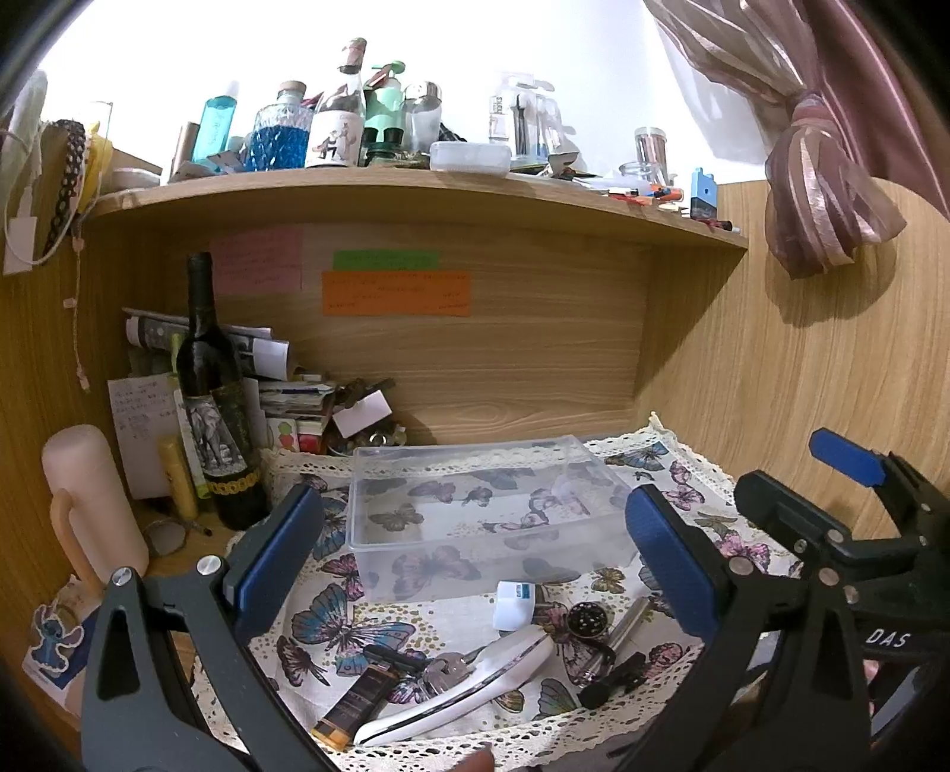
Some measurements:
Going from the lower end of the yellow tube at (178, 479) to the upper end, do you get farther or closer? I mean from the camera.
closer

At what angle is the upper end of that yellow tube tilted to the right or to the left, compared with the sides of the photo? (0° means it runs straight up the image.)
left by 15 deg

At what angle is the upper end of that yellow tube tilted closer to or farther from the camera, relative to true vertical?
farther by 3 deg

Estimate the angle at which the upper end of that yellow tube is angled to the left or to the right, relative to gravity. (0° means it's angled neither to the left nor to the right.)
right by 3 deg

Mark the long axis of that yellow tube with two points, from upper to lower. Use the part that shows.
(167, 434) and (191, 522)

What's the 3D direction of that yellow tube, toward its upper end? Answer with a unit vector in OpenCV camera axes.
(0.05, -0.97, -0.24)

